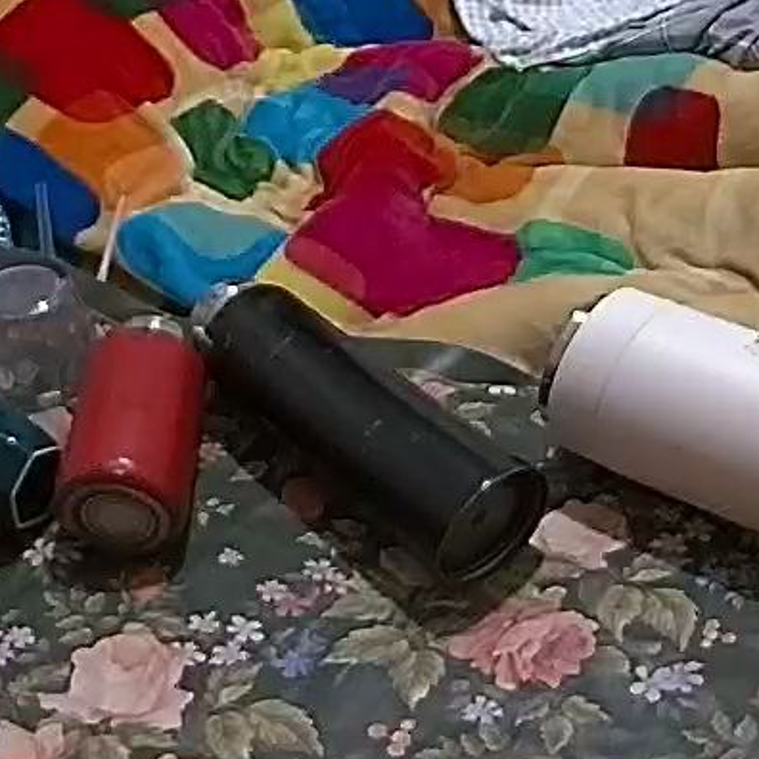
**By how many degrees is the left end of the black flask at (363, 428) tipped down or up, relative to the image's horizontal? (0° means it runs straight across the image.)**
Up by 40 degrees.

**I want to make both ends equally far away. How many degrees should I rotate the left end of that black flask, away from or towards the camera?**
Turn it towards the camera by 36 degrees.

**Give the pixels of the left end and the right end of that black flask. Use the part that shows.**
(209, 294) and (522, 554)

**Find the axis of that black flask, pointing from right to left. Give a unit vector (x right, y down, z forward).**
x=-0.62, y=-0.51, z=0.59

